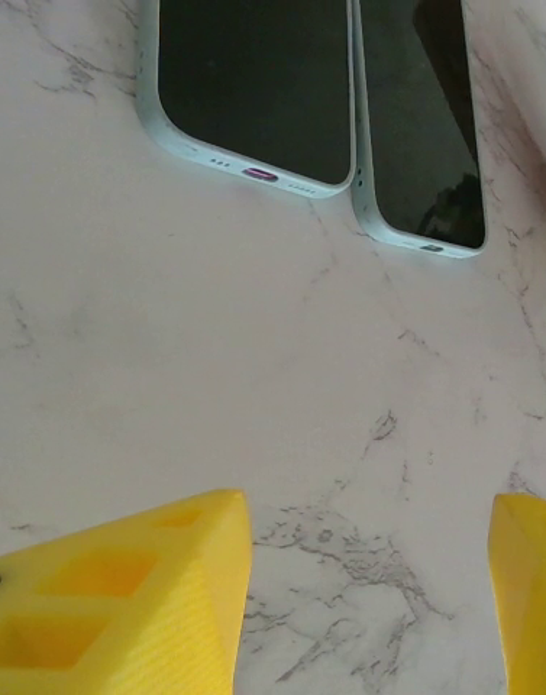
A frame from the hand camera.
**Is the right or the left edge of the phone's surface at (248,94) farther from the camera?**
Right

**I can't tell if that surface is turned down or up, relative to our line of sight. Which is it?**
Up

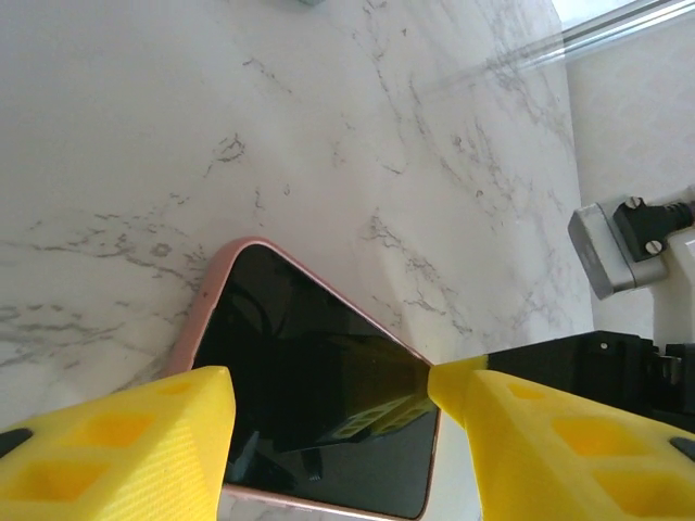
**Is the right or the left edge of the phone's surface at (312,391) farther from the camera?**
Right

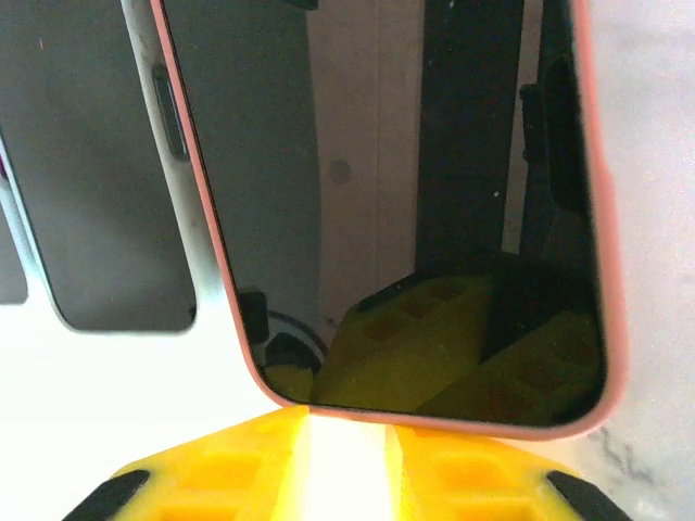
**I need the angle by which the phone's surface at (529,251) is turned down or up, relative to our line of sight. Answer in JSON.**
{"direction": "down", "degrees": 7}

